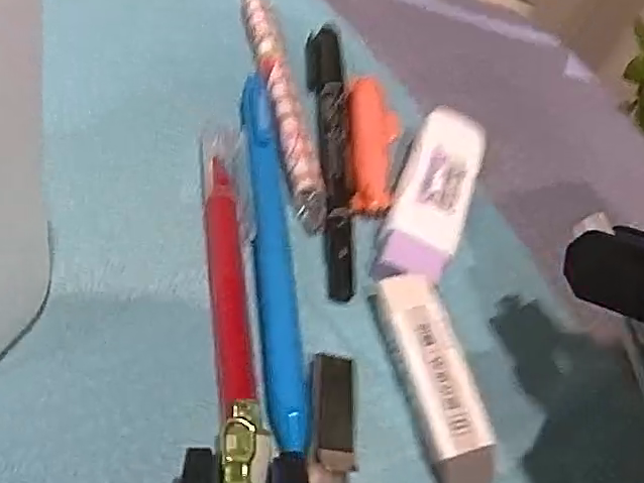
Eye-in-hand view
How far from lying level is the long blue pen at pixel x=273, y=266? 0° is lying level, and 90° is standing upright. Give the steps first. Ends: lower x=289, y=458; upper x=255, y=74
Axis, upper to lower (right, down, forward): (0.12, 0.80, -0.59)
Up: (0.29, -0.60, -0.75)
Result: 1 degree
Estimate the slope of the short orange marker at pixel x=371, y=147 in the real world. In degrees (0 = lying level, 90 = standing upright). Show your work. Ends: lower x=373, y=217; upper x=368, y=76
Axis, upper to lower (right, down, forward): (-0.04, 0.81, -0.58)
Up: (0.29, -0.60, -0.75)
Result: 4 degrees
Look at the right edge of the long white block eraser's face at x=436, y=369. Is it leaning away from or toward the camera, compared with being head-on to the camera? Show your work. Normal (right, down, forward): (0.09, -0.57, -0.82)
Result: Away
